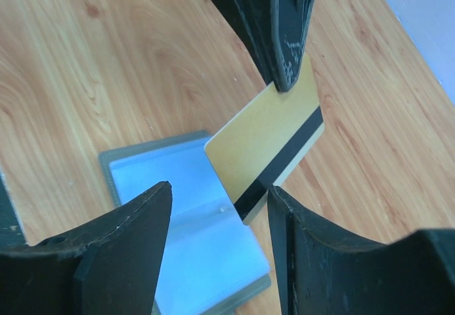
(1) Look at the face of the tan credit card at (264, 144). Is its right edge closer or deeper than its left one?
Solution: deeper
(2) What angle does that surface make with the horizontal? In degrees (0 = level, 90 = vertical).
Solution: 33 degrees
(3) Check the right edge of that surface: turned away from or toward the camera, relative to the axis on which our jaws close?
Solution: away from the camera
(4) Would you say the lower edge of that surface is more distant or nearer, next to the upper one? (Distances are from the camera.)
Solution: more distant
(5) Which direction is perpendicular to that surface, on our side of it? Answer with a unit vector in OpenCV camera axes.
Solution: x=0.67, y=0.16, z=-0.72
